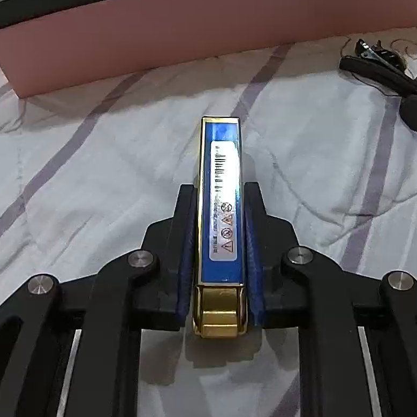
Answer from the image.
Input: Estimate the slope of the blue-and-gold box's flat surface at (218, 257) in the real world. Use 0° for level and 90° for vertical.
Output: 7 deg
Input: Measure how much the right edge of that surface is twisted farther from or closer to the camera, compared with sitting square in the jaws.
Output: closer to the camera by 3 deg
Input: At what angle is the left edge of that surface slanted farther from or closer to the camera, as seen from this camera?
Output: farther from the camera by 2 deg
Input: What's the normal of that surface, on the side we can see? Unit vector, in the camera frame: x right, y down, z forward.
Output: (-0.06, -0.28, -0.96)
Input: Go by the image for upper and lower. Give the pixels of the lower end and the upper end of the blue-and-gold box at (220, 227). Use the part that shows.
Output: (221, 338) and (218, 116)
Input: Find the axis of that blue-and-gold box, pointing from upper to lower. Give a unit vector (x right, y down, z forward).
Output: (0.00, 0.96, -0.30)
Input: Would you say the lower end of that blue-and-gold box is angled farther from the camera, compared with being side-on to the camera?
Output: no
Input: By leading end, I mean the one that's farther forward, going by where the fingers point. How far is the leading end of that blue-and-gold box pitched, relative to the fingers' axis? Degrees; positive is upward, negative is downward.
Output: 40
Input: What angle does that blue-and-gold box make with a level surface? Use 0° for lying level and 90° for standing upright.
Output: 6 deg
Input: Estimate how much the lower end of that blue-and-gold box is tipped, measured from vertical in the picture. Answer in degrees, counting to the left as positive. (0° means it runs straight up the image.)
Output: -1
